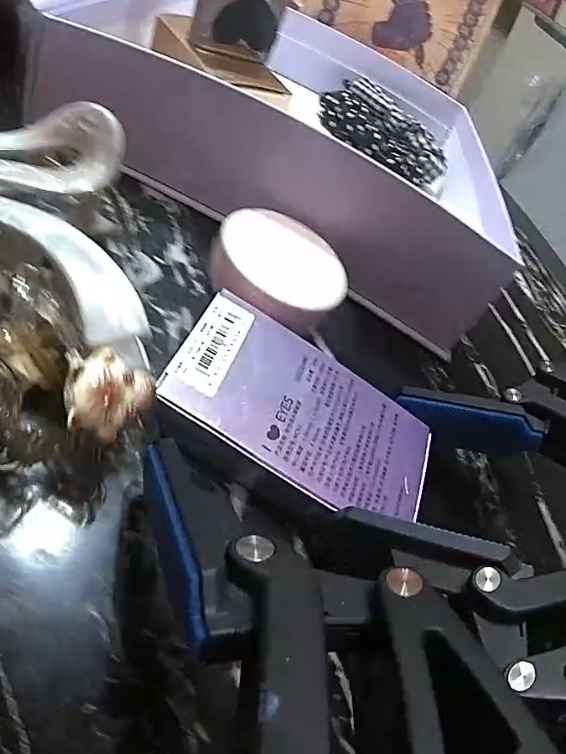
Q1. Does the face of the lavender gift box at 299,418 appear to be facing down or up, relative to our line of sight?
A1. Up

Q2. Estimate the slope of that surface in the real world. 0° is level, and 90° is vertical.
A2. 1 degree

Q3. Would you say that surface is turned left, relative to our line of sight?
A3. No

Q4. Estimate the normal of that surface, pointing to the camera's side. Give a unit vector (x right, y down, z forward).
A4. [0.46, -0.52, -0.72]

